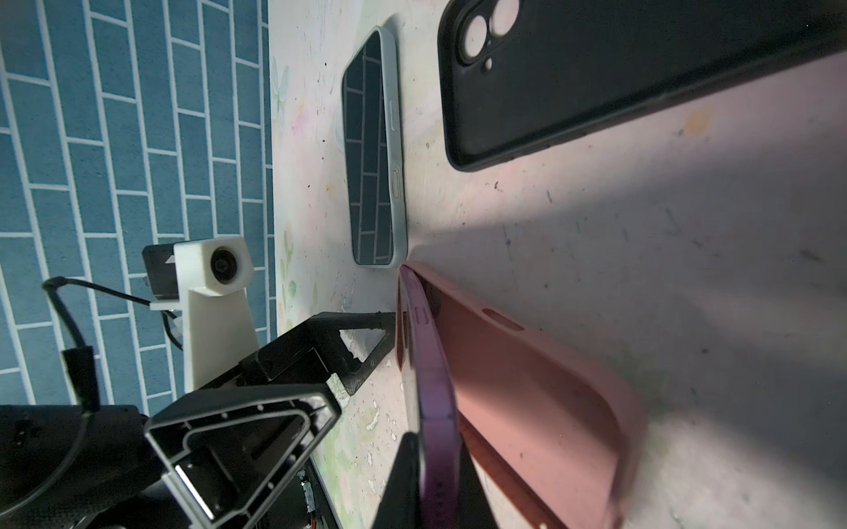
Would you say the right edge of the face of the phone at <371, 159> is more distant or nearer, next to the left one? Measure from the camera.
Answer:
Nearer
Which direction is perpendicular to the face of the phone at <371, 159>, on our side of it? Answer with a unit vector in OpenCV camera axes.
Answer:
x=-0.78, y=0.07, z=-0.62
